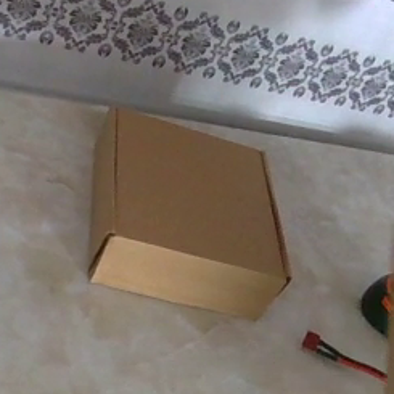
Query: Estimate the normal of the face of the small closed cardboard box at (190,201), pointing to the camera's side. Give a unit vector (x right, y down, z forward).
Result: x=0.43, y=-0.66, z=-0.62
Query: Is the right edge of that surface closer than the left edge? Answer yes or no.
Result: No
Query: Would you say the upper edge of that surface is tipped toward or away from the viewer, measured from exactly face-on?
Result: Away from the viewer
